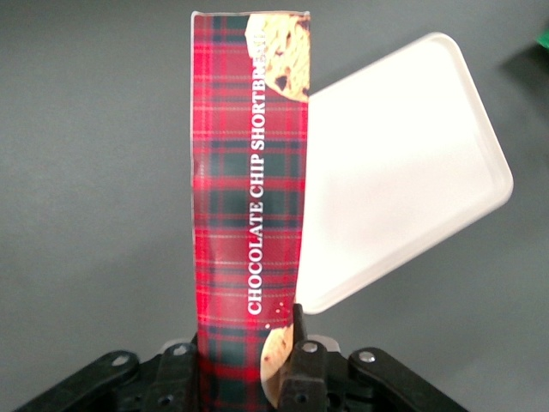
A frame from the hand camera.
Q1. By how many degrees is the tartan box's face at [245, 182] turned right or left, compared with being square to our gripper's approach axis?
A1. 0 degrees.

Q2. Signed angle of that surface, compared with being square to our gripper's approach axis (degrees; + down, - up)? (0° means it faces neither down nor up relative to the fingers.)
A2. -6

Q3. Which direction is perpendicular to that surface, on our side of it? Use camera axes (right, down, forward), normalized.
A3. x=-0.01, y=0.05, z=-1.00

